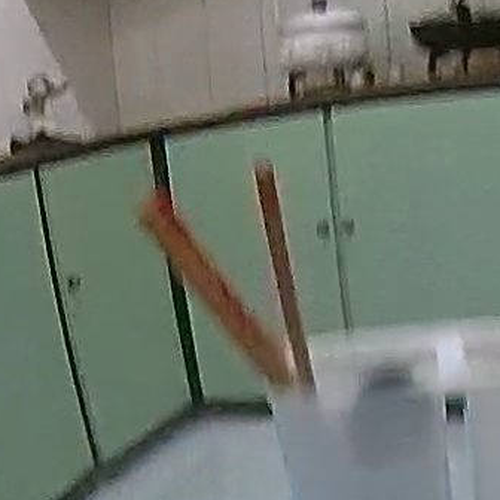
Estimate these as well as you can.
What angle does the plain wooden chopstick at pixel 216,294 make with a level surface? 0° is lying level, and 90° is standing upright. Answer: 59°
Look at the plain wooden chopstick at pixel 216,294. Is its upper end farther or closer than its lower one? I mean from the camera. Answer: closer
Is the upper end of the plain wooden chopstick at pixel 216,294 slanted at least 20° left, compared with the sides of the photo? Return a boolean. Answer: true
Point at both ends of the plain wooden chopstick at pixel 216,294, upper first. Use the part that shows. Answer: 143,198 and 291,389
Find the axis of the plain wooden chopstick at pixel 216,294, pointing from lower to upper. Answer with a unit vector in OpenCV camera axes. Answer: (-0.54, -0.75, -0.39)
